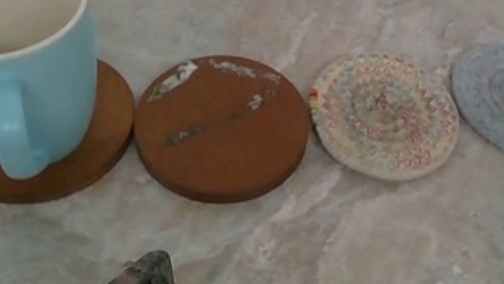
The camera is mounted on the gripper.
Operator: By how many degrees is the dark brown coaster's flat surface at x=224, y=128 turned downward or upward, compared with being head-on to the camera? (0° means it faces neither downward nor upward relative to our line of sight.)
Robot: up by 37°
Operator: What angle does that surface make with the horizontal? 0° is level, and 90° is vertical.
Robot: 0°
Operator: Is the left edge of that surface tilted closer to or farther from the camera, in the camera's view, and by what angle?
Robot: closer by 2°
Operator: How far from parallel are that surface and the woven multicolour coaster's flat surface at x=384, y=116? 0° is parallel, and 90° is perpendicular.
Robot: 0°
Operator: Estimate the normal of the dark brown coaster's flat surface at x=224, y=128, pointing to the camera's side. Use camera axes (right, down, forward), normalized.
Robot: (0.06, -0.58, -0.81)
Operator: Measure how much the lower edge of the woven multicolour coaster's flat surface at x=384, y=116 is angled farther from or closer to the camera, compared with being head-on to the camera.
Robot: closer by 39°
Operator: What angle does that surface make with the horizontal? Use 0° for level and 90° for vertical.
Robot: 1°
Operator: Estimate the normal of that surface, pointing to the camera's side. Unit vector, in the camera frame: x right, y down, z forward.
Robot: (0.06, -0.58, -0.81)
